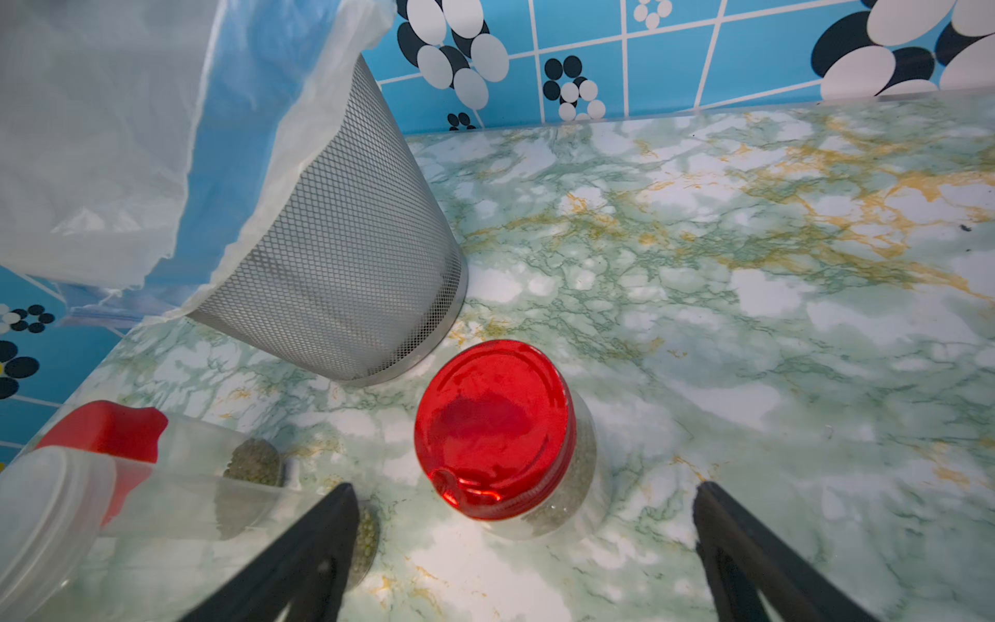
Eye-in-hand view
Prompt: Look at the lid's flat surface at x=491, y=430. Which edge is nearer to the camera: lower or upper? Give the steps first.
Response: Normal (right, down, forward): [-0.33, -0.50, -0.80]
Result: The lower edge

